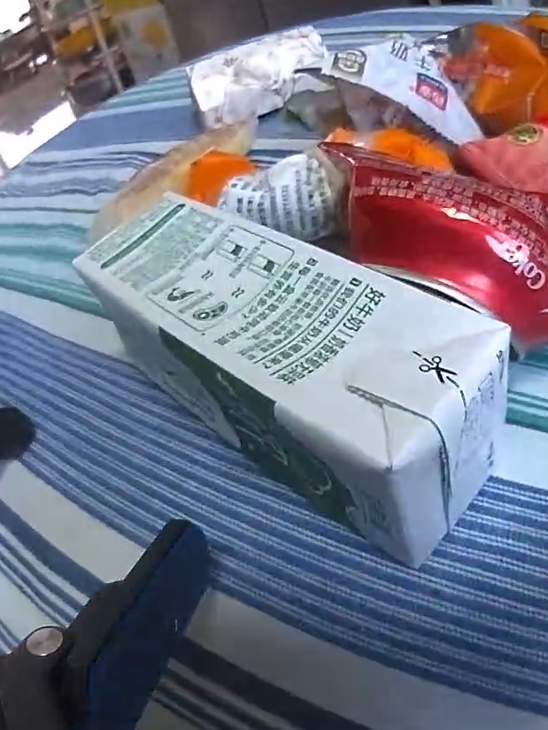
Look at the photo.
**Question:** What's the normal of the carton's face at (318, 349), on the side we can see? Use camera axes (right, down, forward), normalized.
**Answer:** [-0.33, -0.59, -0.74]

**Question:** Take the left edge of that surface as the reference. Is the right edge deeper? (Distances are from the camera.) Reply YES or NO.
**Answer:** NO

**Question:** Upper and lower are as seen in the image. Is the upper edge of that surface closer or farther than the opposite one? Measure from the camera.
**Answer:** Farther.

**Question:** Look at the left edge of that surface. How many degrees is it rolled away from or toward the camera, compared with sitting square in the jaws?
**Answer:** Away by 8 deg.

